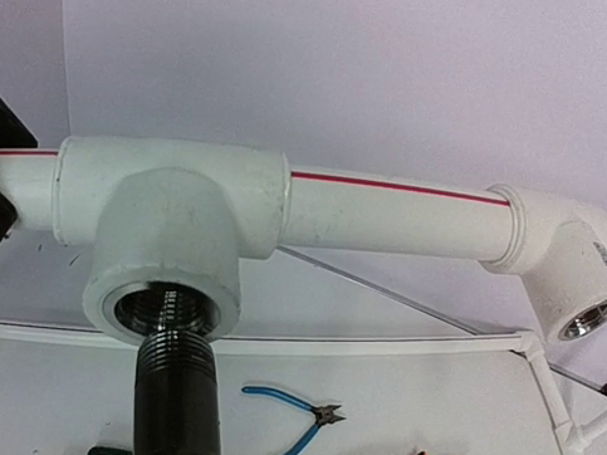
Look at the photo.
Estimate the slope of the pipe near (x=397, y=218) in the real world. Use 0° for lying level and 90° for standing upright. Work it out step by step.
Ends: right (x=511, y=234); left (x=283, y=205)
Axis, left to right (right, down, forward): (0.94, 0.08, 0.33)
Up: (0.25, -0.75, -0.61)
Result: 1°.
